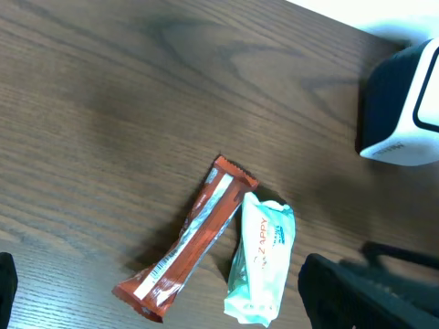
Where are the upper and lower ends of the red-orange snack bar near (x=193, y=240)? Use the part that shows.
(x=242, y=169) and (x=140, y=316)
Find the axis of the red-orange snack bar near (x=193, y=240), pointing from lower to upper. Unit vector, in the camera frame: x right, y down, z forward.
(0.52, -0.72, 0.47)
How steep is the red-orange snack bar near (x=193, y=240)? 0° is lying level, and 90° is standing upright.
8 degrees.
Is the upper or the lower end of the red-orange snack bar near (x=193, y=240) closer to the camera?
The lower end.
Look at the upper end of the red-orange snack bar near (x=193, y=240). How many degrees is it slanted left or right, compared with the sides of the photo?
Right by 35 degrees.
